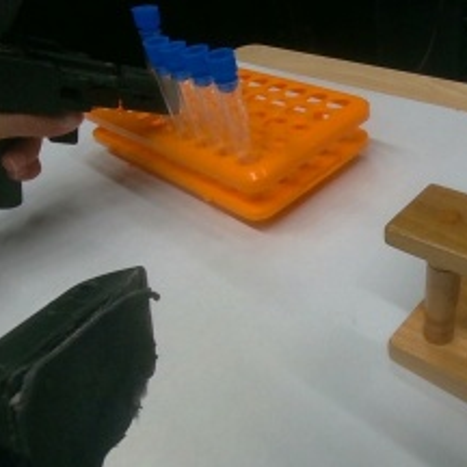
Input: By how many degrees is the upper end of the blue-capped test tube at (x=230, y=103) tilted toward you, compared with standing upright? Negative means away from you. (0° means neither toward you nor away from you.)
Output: 9
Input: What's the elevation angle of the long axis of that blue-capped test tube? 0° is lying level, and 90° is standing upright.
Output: 80°
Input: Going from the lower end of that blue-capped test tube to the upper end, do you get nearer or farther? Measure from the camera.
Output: nearer
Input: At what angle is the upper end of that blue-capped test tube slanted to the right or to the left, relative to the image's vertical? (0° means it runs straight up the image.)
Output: to the left by 11°
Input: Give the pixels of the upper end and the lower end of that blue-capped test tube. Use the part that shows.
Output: (x=219, y=48) and (x=240, y=155)
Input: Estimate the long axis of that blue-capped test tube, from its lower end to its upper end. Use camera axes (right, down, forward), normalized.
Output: [-0.16, -0.68, -0.72]
